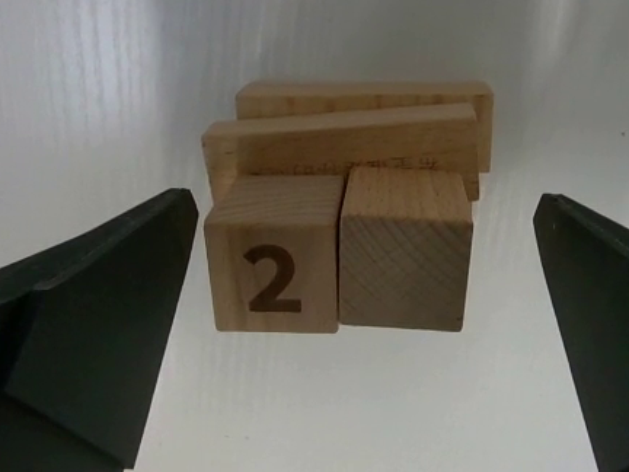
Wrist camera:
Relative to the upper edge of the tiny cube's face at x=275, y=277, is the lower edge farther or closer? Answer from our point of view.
Farther.
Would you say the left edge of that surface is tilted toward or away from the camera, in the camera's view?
Away.
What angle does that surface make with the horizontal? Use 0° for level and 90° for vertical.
3 deg.
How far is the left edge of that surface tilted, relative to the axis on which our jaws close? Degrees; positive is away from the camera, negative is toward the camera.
2
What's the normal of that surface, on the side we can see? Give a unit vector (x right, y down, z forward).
(-0.12, 0.44, -0.89)
